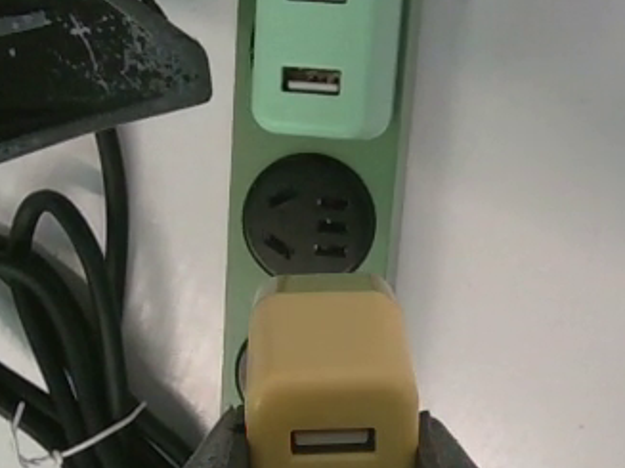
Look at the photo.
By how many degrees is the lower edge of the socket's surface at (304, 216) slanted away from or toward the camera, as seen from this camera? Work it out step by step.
Normal (right, down, forward): x=-0.20, y=0.12, z=-0.97
Result: Away from the camera by 6°
